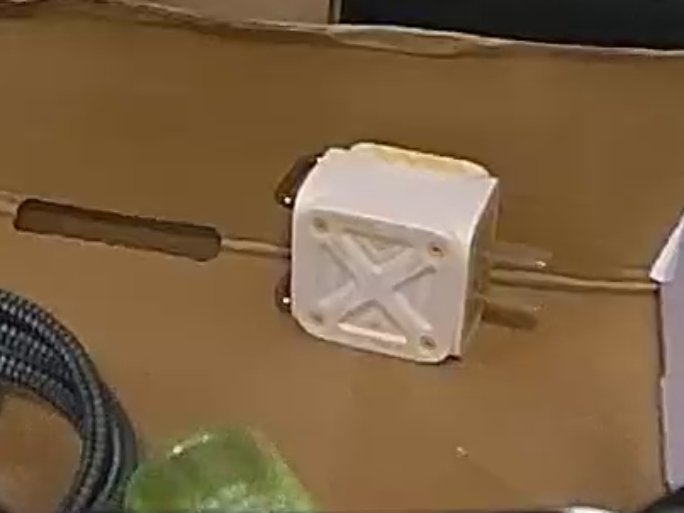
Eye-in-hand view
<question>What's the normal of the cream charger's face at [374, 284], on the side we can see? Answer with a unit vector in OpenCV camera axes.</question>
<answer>[-0.31, 0.53, -0.79]</answer>
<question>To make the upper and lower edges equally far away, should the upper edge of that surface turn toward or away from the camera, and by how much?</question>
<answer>Turn it away from the camera by 35 degrees</answer>
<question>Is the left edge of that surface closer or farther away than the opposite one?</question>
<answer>Farther away</answer>
